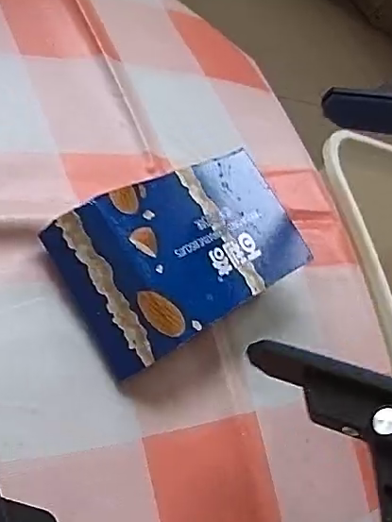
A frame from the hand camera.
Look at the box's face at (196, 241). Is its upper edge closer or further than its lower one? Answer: Further.
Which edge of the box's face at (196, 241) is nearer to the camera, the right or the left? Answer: The left edge.
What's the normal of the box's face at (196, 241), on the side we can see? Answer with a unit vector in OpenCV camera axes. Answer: x=0.57, y=-0.43, z=-0.69
